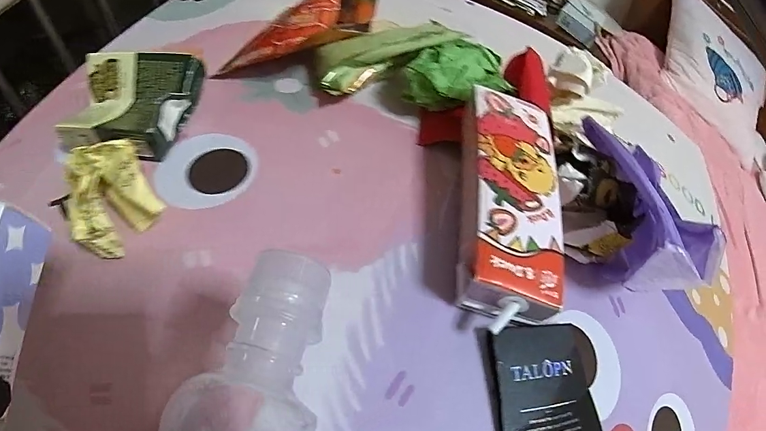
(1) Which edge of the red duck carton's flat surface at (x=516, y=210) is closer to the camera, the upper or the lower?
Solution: Lower
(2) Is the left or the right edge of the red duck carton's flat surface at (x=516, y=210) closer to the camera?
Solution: Left
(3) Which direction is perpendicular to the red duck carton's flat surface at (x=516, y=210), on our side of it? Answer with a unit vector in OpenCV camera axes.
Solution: x=0.14, y=-0.50, z=-0.85
